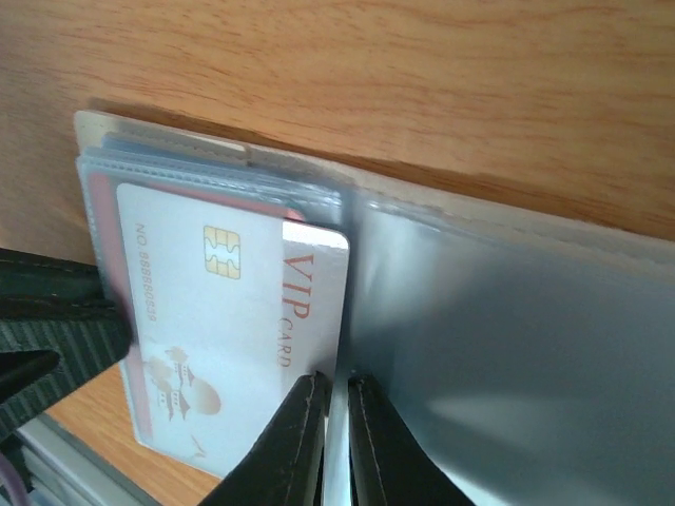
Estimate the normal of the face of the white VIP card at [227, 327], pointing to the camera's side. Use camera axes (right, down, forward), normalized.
x=-0.36, y=0.38, z=-0.85

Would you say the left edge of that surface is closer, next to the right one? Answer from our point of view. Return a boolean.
false

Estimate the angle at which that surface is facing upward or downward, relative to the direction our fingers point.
up by 2 deg

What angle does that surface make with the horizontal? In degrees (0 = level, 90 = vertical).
8 deg

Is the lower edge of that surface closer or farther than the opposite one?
farther

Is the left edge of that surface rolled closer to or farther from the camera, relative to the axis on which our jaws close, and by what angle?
farther by 21 deg

